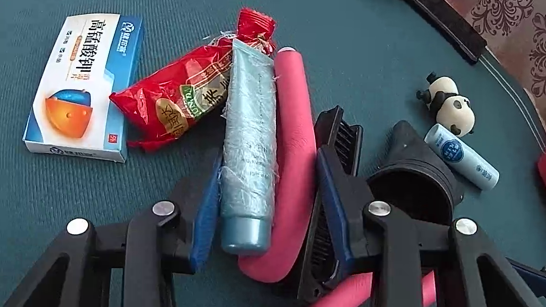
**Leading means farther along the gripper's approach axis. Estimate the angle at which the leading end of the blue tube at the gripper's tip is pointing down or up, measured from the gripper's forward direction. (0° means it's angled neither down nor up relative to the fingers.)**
31° up

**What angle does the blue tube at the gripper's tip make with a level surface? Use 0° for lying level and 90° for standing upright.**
5°

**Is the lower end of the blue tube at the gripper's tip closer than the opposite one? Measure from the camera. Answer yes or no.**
Yes

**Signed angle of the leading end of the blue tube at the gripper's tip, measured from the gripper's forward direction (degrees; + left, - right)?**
1

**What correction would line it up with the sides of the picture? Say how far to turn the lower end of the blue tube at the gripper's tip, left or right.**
Turn it 1° right

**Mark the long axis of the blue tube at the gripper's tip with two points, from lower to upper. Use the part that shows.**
(248, 254) and (252, 39)

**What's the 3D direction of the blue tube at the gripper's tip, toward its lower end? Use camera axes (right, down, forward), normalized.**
x=0.03, y=0.88, z=-0.48

